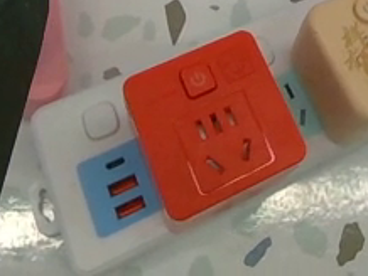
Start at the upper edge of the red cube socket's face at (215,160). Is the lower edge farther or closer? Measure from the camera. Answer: closer
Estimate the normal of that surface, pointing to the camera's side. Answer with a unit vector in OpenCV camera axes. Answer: (0.01, -0.18, -0.98)
